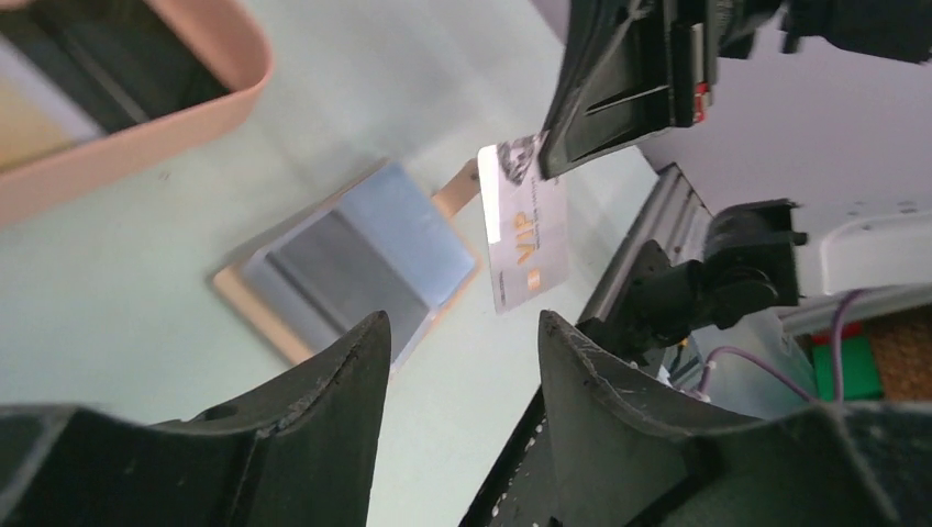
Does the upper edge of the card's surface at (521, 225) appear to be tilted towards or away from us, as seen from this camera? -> towards us
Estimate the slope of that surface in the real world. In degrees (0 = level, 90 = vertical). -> 37°
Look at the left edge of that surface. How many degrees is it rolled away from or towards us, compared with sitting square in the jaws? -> towards us by 35°
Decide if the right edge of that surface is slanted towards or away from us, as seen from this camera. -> away from us
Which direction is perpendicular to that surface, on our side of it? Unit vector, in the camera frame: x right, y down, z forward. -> (0.57, 0.25, -0.78)
